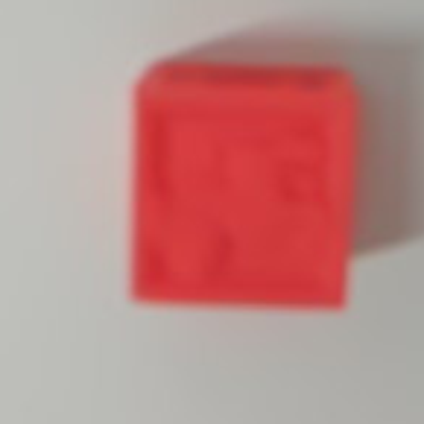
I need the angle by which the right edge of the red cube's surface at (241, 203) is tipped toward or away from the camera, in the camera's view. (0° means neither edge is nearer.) 0°.
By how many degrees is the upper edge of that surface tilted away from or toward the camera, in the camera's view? Toward the camera by 7°.
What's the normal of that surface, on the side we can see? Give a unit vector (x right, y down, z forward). x=-0.02, y=0.13, z=-0.99
